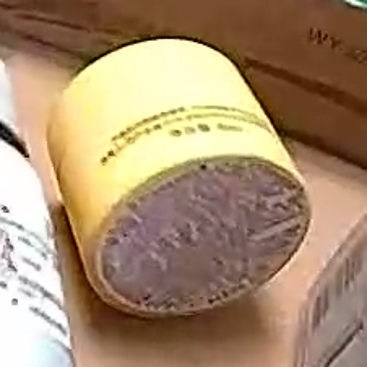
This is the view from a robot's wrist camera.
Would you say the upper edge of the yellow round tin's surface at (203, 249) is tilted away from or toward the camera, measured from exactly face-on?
toward
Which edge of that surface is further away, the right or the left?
right
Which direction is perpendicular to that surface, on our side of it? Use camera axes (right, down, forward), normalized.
[0.30, 0.63, -0.72]
